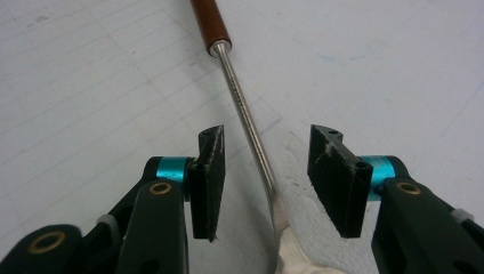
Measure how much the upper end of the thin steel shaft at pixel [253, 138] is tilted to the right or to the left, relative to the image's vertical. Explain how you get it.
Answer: Ends: upper [218, 42]; lower [288, 235]
Result: 20° left.
